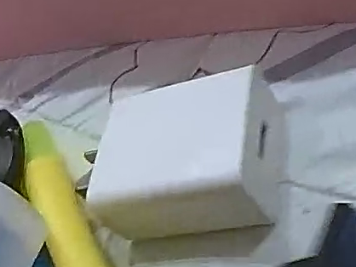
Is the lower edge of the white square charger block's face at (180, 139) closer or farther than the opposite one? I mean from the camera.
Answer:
closer
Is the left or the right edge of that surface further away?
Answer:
the left edge
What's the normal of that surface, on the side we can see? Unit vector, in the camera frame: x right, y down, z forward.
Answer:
[-0.50, -0.57, -0.65]
